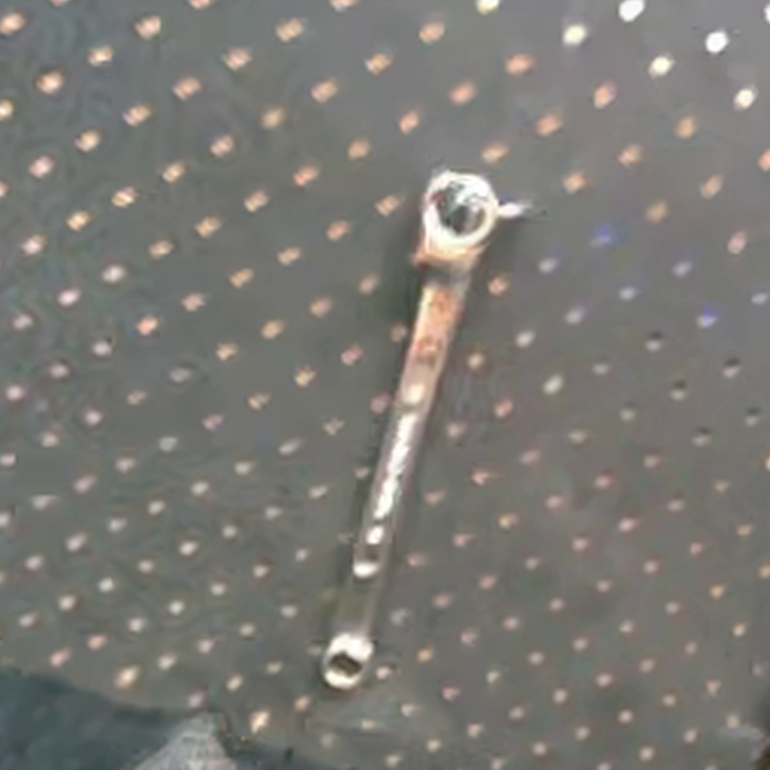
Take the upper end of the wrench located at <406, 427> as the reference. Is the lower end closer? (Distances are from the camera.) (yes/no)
No
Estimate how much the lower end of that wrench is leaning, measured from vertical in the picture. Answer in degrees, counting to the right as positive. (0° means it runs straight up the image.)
-15
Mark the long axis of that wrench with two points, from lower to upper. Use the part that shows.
<337, 690> and <473, 175>
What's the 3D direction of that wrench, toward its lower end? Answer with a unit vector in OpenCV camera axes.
x=-0.20, y=0.84, z=0.51
